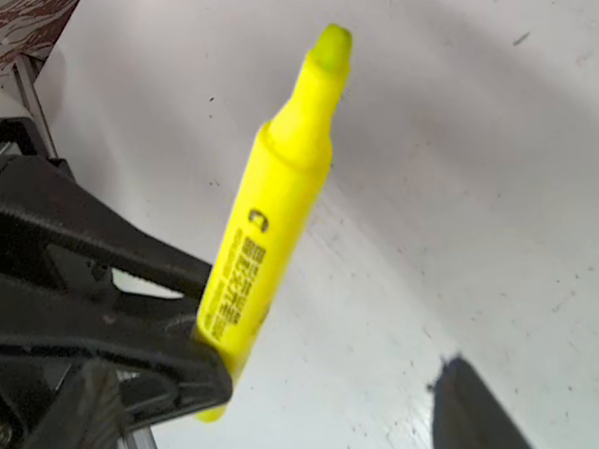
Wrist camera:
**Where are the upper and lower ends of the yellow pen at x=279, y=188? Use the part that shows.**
x=339, y=26 and x=212, y=369

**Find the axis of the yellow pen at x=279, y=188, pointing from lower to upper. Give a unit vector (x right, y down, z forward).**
x=0.29, y=-0.64, z=-0.71

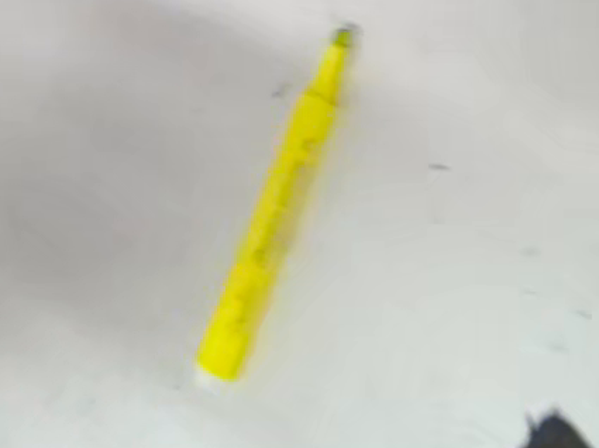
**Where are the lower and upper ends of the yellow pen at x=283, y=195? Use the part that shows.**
x=212, y=379 and x=349, y=26

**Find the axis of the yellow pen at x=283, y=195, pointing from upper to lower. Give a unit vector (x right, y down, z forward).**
x=-0.39, y=0.92, z=0.00

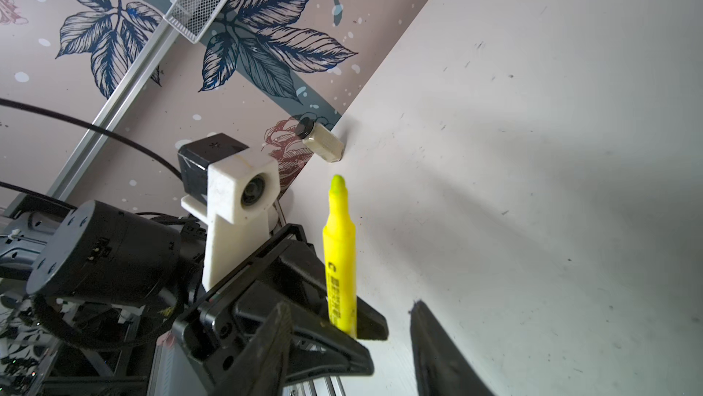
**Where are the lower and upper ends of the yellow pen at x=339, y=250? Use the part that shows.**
x=341, y=338 and x=337, y=174

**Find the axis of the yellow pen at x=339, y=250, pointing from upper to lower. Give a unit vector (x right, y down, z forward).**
x=0.00, y=0.88, z=0.48

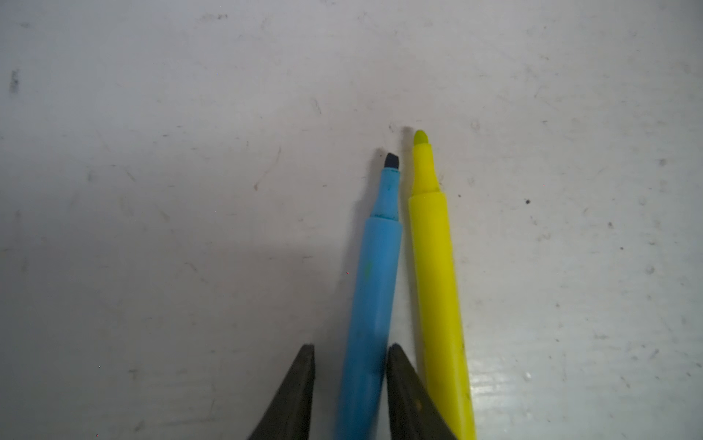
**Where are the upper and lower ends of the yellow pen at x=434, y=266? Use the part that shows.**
x=418, y=130 and x=454, y=439

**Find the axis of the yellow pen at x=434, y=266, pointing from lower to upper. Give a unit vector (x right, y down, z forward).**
x=-0.09, y=-0.99, z=0.10

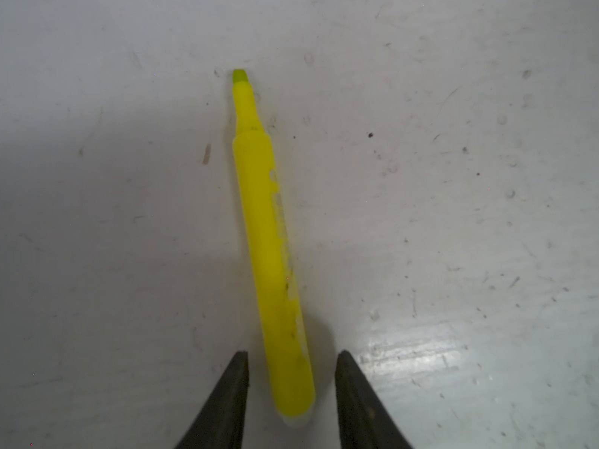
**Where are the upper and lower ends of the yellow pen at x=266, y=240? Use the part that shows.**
x=234, y=70 and x=302, y=425

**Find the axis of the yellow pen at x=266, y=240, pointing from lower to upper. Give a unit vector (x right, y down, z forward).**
x=-0.21, y=-0.98, z=0.04

